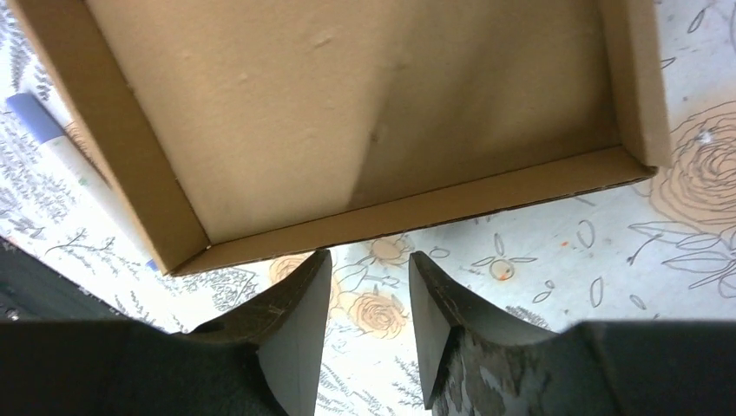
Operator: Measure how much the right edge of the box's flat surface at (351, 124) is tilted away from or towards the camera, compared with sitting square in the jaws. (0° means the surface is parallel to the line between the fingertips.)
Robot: towards the camera by 20 degrees
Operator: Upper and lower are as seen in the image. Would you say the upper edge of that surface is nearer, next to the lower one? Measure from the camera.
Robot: yes
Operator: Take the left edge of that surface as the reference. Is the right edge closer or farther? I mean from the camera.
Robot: closer
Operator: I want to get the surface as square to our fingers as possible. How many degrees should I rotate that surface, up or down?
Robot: turn it down by 27 degrees
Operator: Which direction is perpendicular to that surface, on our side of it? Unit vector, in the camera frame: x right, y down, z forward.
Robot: x=-0.36, y=0.36, z=-0.86
